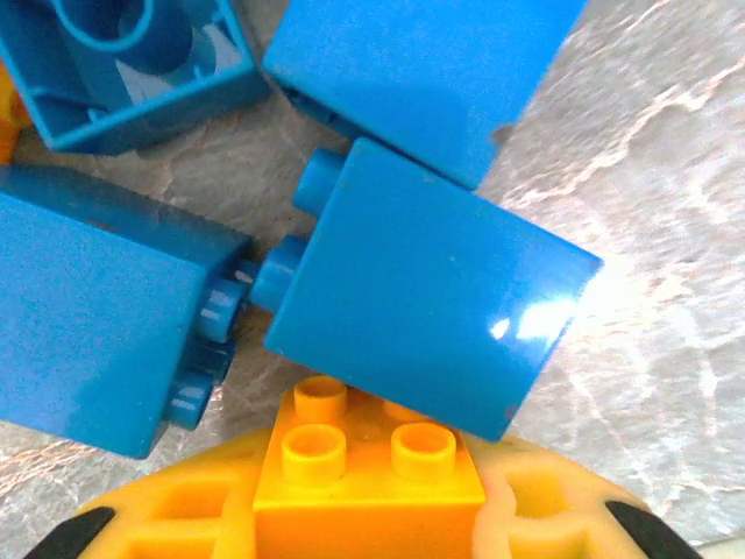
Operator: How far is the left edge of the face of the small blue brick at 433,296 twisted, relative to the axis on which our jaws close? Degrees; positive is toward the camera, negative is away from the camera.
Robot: 5
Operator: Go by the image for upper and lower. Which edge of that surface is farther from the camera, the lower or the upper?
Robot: lower
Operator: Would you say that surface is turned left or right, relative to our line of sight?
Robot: right
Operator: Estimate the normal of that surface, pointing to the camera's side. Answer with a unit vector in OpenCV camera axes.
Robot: x=0.07, y=0.21, z=-0.98
